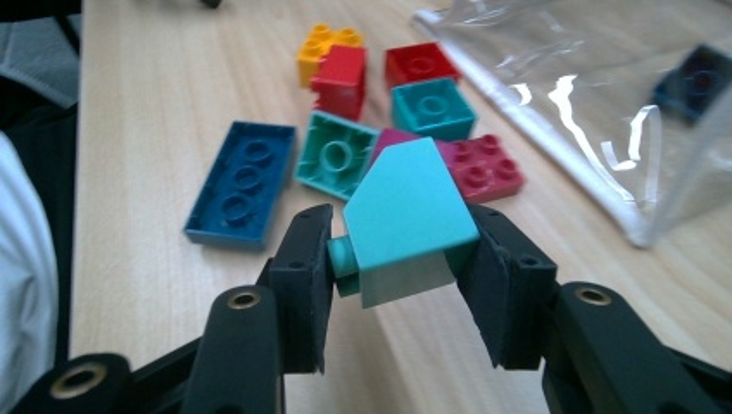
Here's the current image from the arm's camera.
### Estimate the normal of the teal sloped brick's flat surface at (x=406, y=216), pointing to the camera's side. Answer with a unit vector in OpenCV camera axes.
x=-0.09, y=-0.46, z=-0.88

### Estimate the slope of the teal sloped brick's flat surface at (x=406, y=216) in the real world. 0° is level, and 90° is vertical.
9 degrees

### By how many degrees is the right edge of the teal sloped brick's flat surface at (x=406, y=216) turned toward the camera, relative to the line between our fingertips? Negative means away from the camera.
6

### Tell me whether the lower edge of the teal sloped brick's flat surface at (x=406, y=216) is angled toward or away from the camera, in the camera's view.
toward

